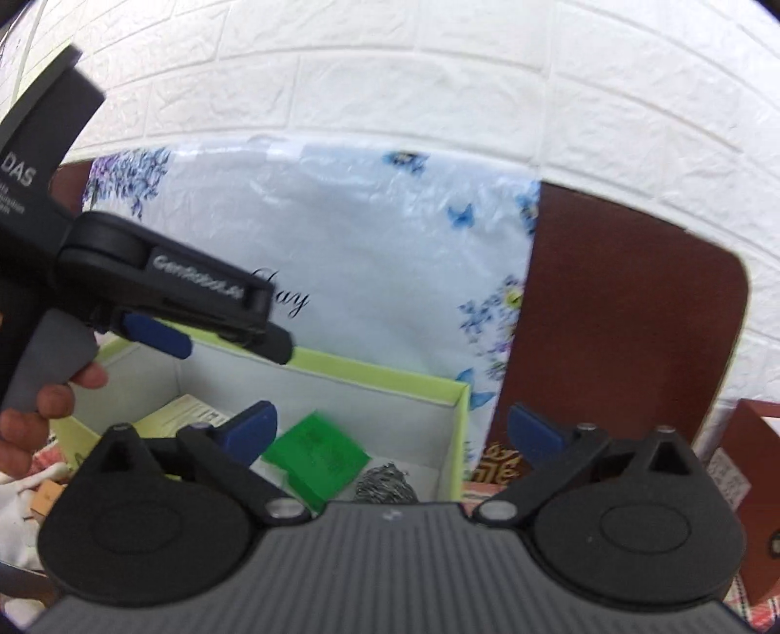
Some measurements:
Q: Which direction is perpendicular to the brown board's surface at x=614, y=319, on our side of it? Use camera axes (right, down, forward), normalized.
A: (-0.22, 0.26, -0.94)
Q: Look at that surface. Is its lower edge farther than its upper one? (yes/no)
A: yes
